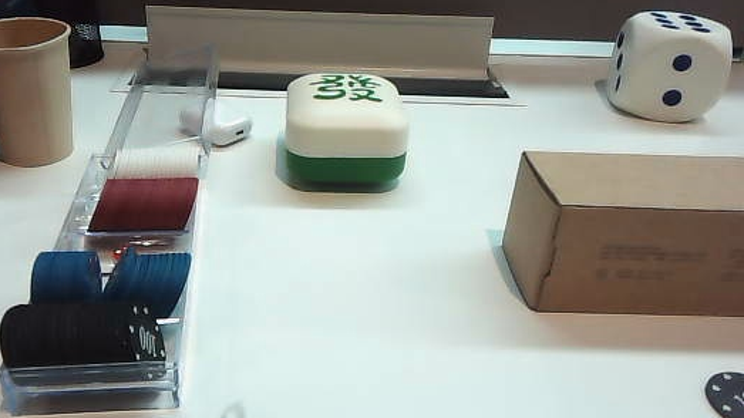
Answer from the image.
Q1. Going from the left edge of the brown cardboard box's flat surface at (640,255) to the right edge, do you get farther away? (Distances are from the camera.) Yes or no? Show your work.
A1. Normal (right, down, forward): [0.09, 0.49, -0.87]
Result: Yes.

